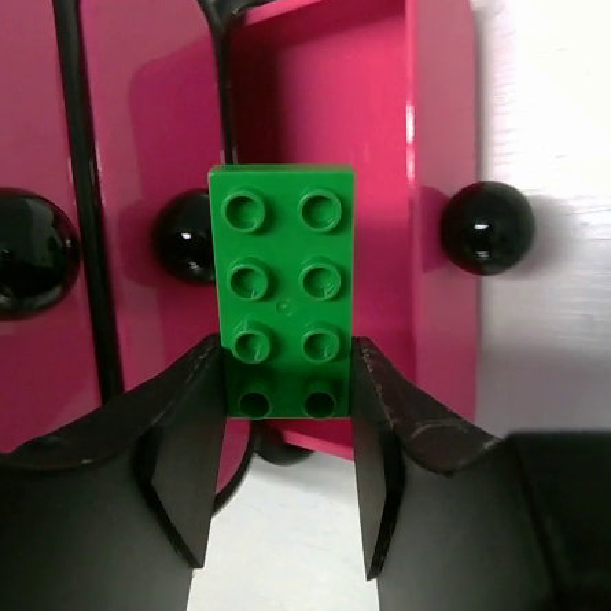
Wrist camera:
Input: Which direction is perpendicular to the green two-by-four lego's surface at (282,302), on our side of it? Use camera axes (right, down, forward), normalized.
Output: (-0.03, 0.36, -0.93)
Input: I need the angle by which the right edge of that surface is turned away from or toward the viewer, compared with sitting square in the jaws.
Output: Toward the viewer by 1 deg.
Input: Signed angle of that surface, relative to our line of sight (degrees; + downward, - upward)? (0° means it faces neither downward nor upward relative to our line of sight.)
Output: 21
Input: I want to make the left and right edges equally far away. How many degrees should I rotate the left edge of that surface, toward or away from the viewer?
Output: Turn it toward the viewer by 4 deg.
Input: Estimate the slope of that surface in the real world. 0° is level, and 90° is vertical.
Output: 37 deg.
